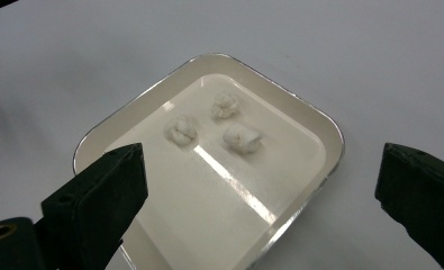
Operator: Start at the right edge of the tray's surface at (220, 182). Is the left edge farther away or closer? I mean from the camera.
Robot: farther away
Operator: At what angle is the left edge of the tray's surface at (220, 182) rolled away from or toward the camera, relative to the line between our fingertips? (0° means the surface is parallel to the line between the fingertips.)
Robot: away by 7 degrees
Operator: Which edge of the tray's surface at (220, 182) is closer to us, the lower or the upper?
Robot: lower
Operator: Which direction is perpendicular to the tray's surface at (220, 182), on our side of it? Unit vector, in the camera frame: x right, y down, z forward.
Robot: (-0.17, -0.54, -0.83)
